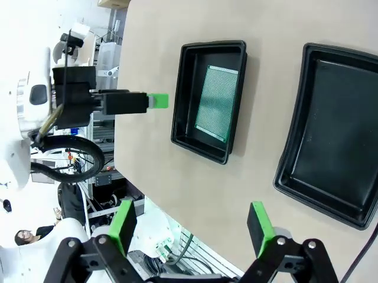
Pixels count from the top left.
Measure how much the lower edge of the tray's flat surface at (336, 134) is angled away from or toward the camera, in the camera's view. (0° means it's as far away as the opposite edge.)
Away by 2 deg.
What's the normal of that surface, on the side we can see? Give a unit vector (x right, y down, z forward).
x=-0.73, y=0.07, z=-0.68
